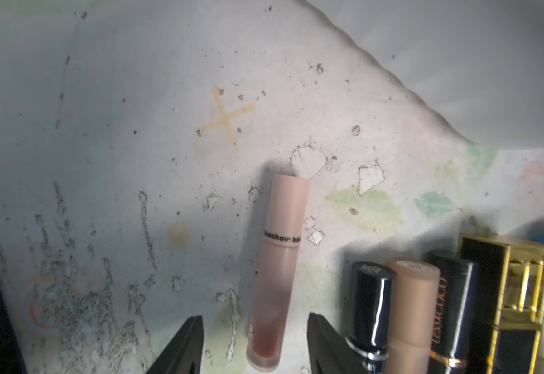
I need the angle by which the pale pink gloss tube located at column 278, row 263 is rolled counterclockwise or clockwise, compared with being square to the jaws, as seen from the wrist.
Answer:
CW by 9 degrees
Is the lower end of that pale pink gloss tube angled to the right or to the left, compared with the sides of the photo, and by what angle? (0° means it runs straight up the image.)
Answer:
left by 9 degrees
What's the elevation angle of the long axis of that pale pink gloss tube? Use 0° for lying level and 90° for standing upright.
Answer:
2 degrees
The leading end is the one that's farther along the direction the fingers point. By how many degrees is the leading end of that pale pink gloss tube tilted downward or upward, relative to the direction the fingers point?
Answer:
up by 71 degrees
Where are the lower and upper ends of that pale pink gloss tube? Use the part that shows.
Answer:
column 260, row 370 and column 292, row 176
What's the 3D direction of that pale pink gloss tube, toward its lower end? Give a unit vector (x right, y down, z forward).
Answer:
x=-0.16, y=0.99, z=0.06
